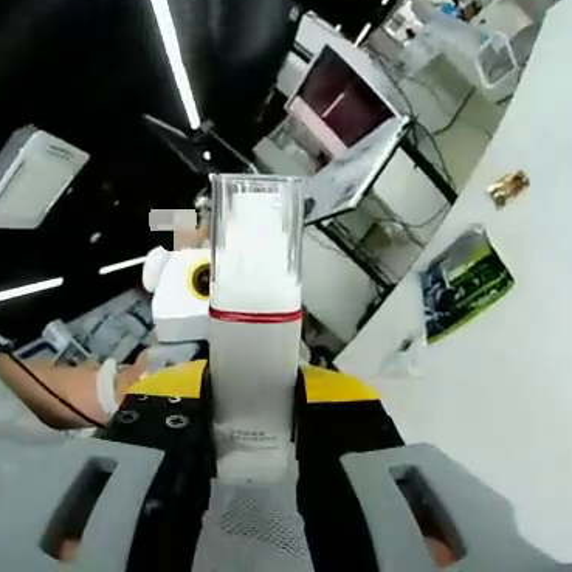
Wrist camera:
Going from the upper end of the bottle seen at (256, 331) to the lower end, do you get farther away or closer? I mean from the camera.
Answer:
Farther away
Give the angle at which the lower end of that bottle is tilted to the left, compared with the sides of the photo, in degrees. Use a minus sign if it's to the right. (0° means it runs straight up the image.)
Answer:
-1
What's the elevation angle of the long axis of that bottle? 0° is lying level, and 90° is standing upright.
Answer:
43°
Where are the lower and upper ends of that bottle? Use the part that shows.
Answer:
(258, 483) and (255, 176)
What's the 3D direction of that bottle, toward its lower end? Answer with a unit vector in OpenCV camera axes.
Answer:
[0.00, 0.97, 0.23]
